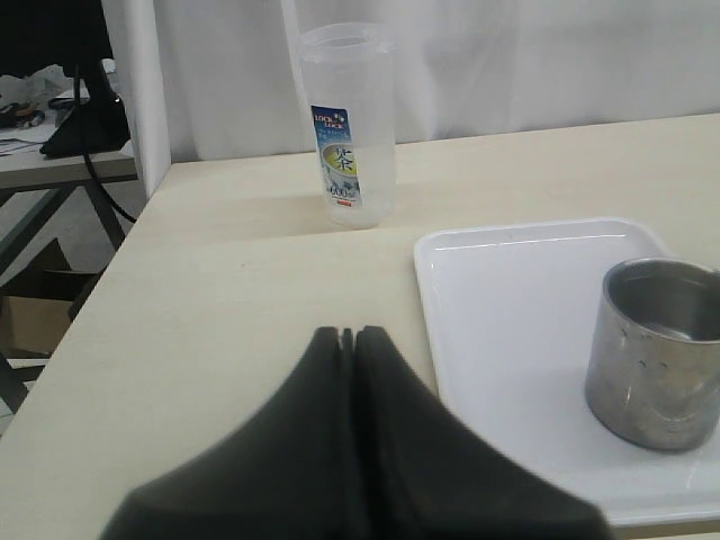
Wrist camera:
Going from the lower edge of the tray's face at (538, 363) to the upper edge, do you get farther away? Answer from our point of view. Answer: Yes.
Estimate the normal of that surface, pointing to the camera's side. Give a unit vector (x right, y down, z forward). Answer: (-0.09, -0.80, -0.59)
